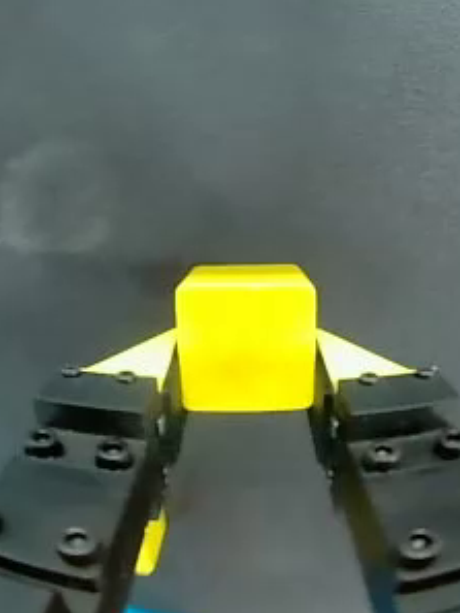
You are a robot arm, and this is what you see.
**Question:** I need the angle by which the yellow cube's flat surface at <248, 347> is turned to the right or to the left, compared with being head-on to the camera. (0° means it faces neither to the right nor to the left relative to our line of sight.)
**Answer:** 0°

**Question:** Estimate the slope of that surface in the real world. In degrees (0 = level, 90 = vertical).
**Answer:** 0°

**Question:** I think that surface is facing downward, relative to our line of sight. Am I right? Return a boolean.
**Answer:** True

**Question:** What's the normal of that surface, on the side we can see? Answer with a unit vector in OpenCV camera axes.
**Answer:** [-0.04, 0.26, -0.97]

